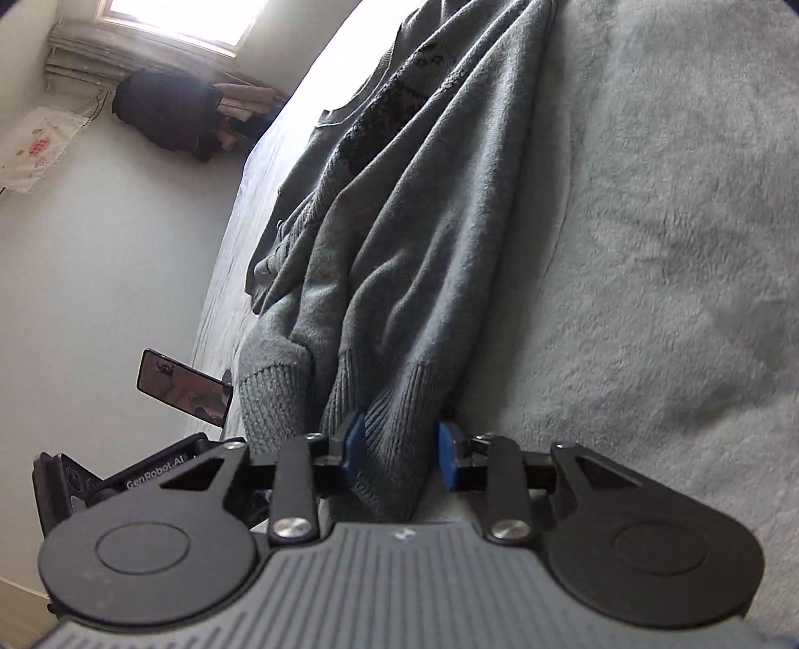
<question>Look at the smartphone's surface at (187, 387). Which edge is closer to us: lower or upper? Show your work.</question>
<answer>Normal (right, down, forward): (0.22, 0.15, -0.96)
Result: upper</answer>
